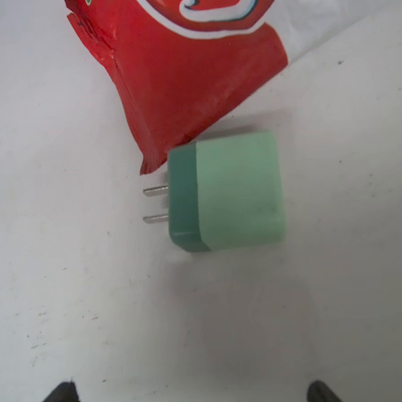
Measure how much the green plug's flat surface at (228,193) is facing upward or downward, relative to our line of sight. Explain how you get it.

Normal (right, down, forward): [-0.24, -0.33, -0.91]
Result: up by 21°

